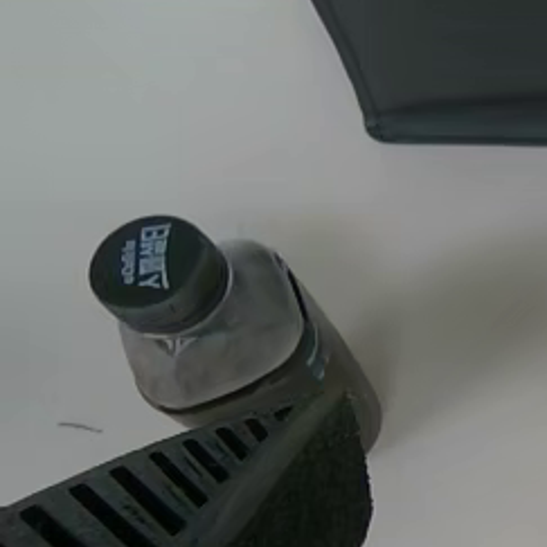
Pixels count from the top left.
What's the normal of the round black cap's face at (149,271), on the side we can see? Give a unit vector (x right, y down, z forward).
(-0.36, -0.50, -0.79)
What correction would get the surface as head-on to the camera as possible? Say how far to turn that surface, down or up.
Turn it down by 33°
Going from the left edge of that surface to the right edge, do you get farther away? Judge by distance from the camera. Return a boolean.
False
